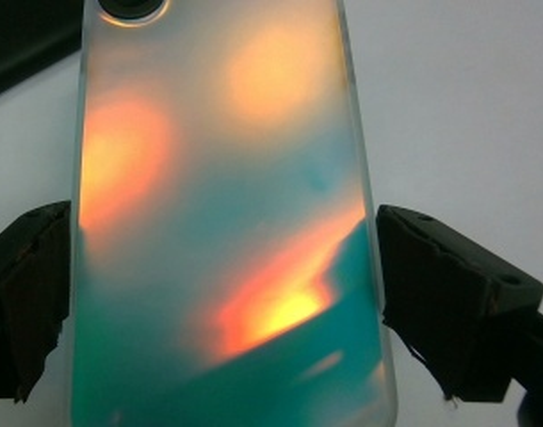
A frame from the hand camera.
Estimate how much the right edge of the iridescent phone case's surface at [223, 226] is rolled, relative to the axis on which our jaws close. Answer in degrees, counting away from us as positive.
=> 2
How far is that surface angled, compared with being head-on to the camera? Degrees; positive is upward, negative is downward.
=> 11
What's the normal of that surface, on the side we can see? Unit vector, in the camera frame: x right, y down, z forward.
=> (0.25, -0.22, -0.94)
